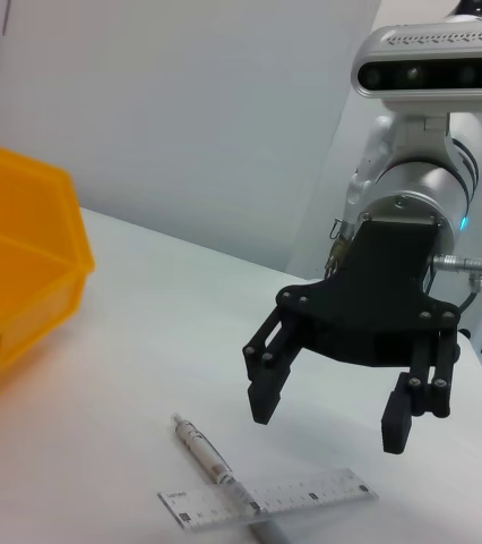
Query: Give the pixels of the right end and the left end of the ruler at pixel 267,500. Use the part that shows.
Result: 374,482 and 160,518
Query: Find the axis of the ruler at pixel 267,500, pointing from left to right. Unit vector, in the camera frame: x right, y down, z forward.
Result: (0.70, 0.11, 0.70)
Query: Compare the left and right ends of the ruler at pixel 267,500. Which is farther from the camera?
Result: right
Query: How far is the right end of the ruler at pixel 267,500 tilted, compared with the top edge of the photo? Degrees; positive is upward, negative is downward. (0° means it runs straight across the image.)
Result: 10
